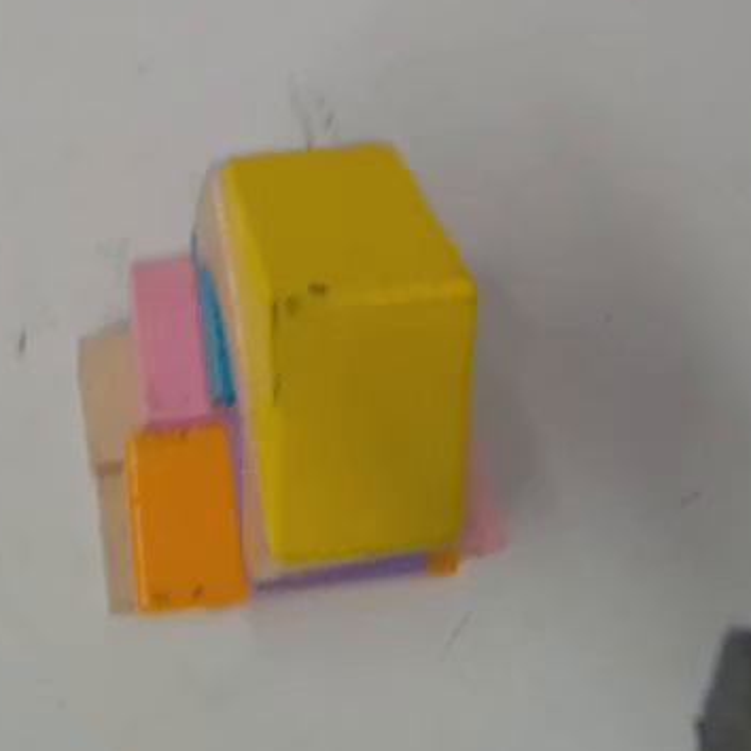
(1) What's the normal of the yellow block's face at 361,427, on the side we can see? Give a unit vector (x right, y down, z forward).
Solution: x=0.29, y=0.56, z=-0.77
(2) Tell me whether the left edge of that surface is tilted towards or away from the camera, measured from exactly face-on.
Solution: Towards
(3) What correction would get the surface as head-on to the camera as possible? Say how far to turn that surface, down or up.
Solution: Turn it 38 deg up
